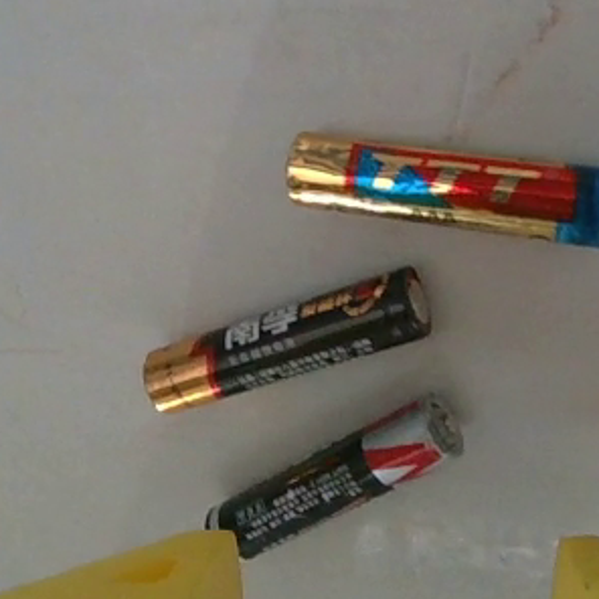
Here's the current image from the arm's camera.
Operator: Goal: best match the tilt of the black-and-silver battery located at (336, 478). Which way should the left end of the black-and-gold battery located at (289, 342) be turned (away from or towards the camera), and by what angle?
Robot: turn it 1 degree away from the camera
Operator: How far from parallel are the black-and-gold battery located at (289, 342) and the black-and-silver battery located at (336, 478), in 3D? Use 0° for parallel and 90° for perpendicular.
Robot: 13 degrees
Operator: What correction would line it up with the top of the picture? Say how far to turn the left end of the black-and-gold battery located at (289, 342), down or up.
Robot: turn it 17 degrees up
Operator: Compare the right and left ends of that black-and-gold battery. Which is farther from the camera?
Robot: the left end
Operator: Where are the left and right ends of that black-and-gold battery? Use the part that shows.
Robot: (144, 387) and (427, 299)
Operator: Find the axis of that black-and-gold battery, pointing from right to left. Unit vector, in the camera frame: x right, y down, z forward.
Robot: x=-0.87, y=0.29, z=0.40
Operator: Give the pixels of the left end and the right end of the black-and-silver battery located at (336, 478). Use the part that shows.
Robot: (212, 543) and (453, 416)
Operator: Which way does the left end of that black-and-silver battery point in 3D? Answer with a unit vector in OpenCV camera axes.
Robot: x=-0.77, y=0.49, z=0.42
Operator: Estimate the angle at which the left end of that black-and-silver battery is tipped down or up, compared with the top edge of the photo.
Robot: 28 degrees down
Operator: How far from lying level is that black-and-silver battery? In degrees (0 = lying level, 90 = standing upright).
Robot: 1 degree
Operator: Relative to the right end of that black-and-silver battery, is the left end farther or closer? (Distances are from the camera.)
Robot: farther
